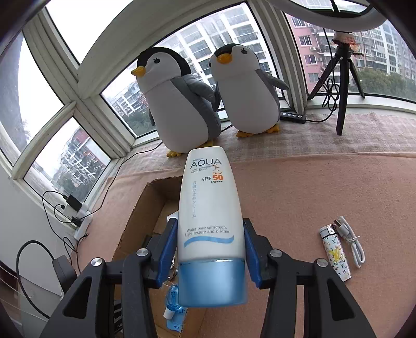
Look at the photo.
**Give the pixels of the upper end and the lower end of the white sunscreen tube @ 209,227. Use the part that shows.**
205,147 and 213,306

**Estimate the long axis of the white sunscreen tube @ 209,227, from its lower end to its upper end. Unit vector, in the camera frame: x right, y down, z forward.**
[-0.05, -0.76, 0.65]

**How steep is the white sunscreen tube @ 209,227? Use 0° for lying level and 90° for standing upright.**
6°

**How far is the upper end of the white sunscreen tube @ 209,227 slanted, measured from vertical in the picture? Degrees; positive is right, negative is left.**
-3

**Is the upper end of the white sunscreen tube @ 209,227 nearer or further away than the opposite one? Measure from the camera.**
Further away

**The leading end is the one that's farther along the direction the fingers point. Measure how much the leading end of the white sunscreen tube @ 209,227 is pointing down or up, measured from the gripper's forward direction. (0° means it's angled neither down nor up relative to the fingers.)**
39° up

